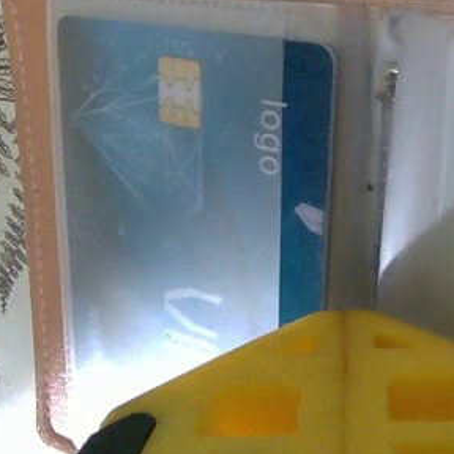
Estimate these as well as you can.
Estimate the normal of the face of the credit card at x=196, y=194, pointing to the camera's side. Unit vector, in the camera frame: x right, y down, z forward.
x=-0.58, y=0.34, z=-0.74
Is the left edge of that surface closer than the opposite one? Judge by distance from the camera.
no
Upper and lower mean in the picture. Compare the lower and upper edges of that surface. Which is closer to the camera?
upper
